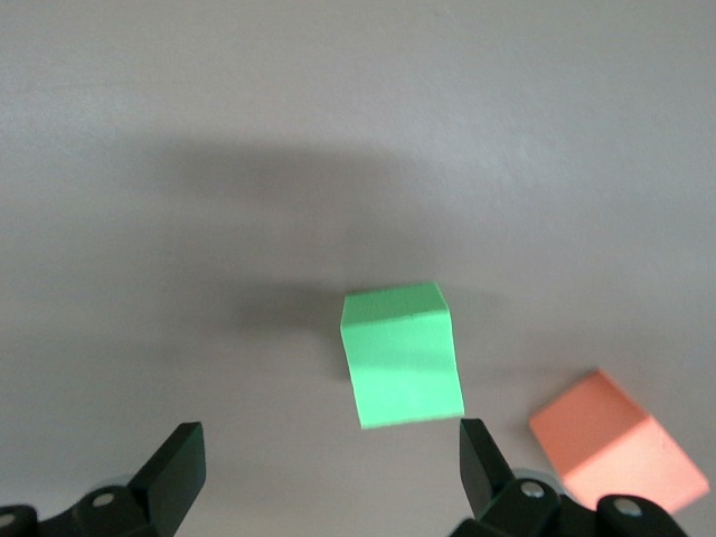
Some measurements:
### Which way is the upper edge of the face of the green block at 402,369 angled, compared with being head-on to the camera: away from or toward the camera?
Toward the camera.

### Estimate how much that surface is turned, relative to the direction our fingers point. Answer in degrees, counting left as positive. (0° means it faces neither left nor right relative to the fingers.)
3

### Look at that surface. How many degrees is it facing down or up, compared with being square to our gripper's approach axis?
Down by 7 degrees.

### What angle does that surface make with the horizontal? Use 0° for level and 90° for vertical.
1 degree.

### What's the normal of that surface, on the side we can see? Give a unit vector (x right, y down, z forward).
x=-0.05, y=0.24, z=-0.97

